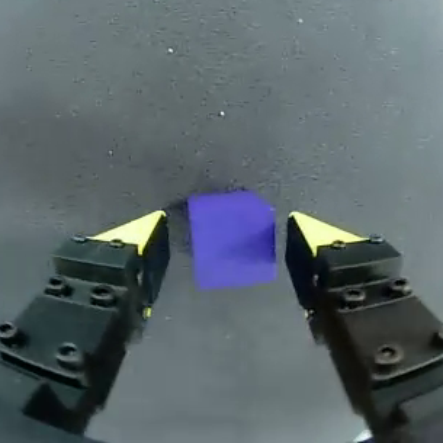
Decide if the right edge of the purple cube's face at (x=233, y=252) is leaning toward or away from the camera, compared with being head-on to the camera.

Away.

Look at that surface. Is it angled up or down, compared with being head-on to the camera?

Down.

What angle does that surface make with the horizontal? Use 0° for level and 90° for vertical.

1°.

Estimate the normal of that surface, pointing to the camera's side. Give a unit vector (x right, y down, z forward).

[0.14, 0.29, -0.95]

